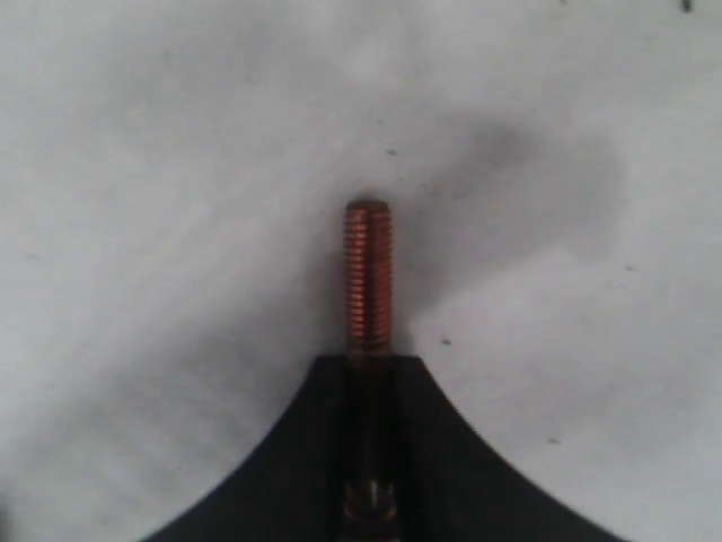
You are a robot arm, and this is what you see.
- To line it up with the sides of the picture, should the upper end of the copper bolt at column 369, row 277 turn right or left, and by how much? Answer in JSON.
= {"turn": "none", "degrees": 0}
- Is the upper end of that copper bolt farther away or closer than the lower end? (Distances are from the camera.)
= Closer.
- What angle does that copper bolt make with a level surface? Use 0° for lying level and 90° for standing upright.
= 10 degrees.
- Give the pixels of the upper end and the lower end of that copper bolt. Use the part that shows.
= column 369, row 200 and column 369, row 355
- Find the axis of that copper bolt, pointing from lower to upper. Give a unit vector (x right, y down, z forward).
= (-0.01, -0.98, -0.17)
